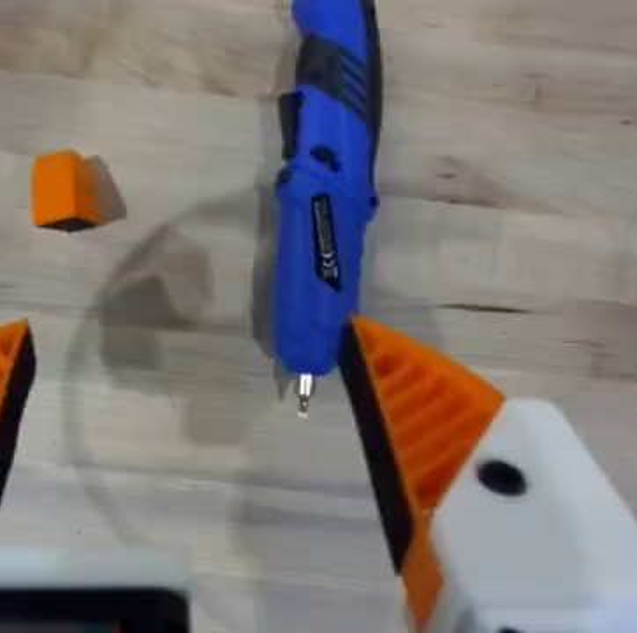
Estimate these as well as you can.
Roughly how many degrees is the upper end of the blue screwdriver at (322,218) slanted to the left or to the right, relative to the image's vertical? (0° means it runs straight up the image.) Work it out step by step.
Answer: Ends: upper (349,0); lower (297,415)
Result: 7° to the right
